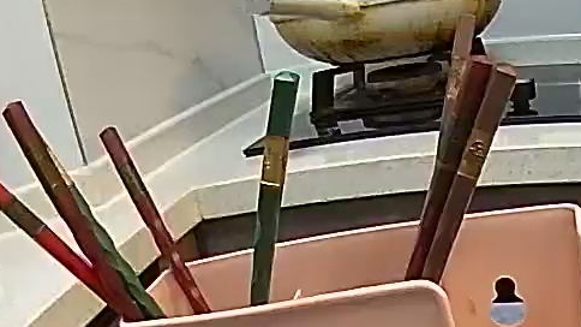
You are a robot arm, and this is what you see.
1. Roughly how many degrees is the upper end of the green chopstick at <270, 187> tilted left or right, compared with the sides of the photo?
Right by 7°
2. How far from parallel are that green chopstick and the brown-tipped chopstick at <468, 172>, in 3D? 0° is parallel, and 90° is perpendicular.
7°
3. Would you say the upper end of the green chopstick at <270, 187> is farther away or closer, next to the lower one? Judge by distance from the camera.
Closer
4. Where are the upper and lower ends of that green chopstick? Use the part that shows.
<287, 71> and <258, 305>
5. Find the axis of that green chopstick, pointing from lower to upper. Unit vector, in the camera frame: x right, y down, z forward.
x=0.10, y=-0.88, z=-0.46
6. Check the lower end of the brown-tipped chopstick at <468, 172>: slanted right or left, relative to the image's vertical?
Left
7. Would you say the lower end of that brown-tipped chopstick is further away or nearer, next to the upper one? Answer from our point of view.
Further away
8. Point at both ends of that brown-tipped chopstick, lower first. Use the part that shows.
<428, 280> and <509, 66>
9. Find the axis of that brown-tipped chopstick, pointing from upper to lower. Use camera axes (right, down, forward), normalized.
x=-0.19, y=0.91, z=0.38
